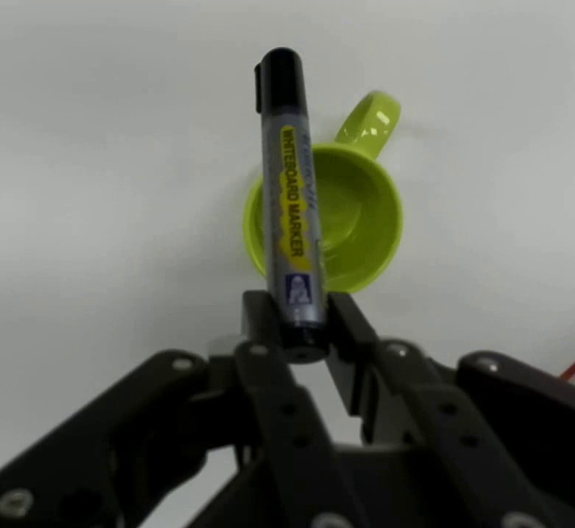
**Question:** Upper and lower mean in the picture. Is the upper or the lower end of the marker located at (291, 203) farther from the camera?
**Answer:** upper

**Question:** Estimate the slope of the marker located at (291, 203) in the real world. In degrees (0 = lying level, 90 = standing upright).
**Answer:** 43°

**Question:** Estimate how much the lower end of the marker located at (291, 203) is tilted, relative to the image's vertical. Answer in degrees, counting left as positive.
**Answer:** -5

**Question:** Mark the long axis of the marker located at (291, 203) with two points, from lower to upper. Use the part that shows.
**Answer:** (304, 350) and (276, 48)

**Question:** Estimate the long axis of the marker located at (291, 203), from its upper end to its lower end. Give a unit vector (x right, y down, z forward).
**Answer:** (0.07, 0.88, -0.47)

